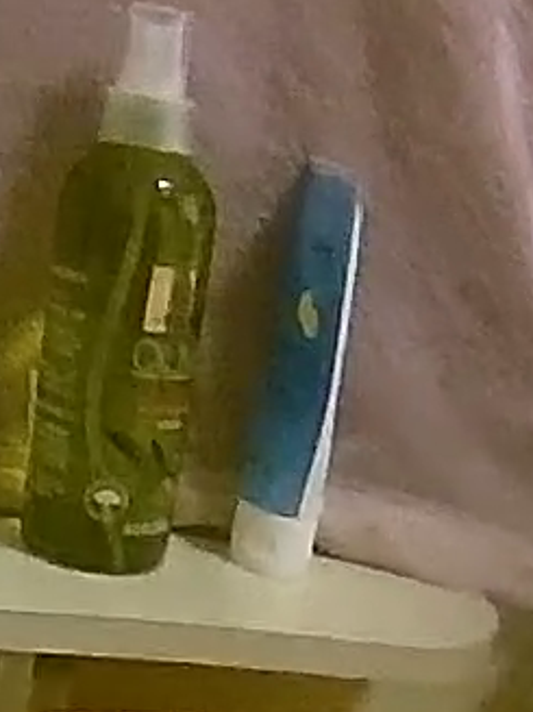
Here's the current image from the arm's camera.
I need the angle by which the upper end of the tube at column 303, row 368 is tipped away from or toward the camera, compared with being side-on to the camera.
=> 3° toward
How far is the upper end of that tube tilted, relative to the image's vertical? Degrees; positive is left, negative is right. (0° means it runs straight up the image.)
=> -10
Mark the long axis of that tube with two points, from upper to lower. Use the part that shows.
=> column 337, row 165 and column 264, row 572
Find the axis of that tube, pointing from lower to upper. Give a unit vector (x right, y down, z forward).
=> (0.20, -0.98, -0.05)
